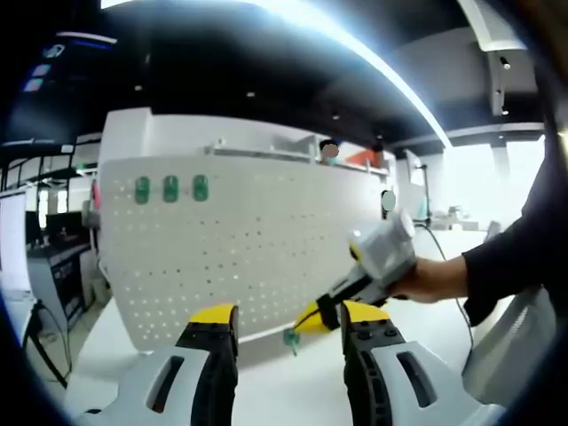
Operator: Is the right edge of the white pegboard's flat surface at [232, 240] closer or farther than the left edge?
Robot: farther
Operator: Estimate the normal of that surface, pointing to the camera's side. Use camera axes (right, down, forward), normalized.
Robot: x=0.51, y=0.01, z=-0.86
